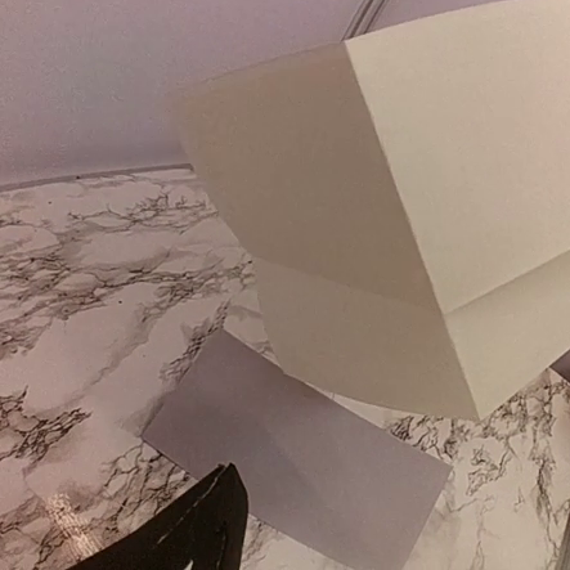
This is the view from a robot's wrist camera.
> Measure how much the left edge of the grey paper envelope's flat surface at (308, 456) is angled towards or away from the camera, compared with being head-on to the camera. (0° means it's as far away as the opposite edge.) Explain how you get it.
Normal (right, down, forward): (0.00, -0.39, -0.92)
Result: 2° towards the camera.
